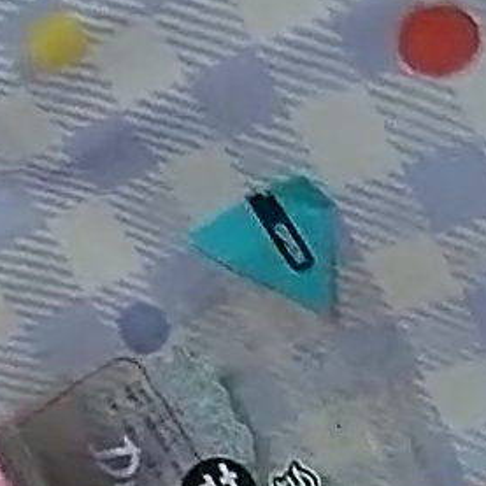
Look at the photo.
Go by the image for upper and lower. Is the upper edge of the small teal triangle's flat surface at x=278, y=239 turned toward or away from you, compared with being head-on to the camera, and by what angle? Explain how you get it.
Normal (right, down, forward): (-0.24, 0.30, -0.92)
Result: toward by 17°
